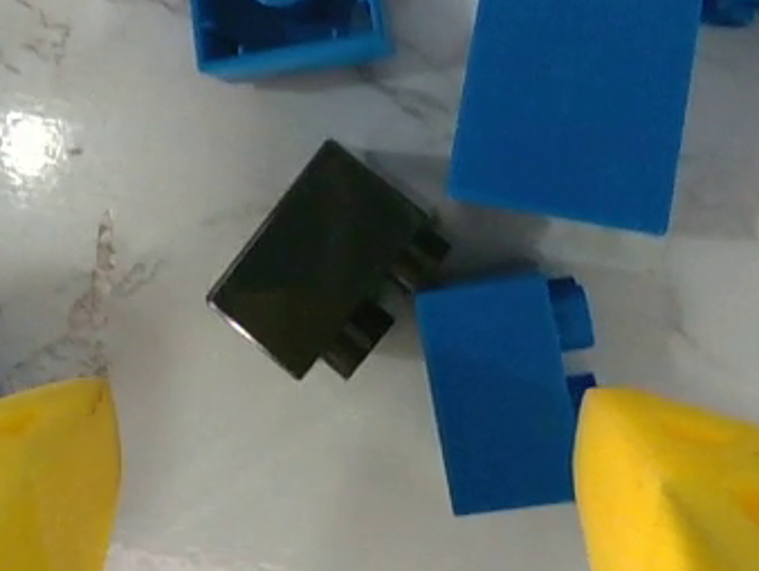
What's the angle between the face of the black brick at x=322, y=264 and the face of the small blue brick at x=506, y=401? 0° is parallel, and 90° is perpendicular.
1 degree.
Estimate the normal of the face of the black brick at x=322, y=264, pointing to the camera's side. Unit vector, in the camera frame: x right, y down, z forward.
x=-0.11, y=0.12, z=-0.99
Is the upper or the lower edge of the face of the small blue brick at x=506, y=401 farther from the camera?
The lower edge.
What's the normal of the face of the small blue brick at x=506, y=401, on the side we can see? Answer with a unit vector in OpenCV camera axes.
x=-0.11, y=0.13, z=-0.99
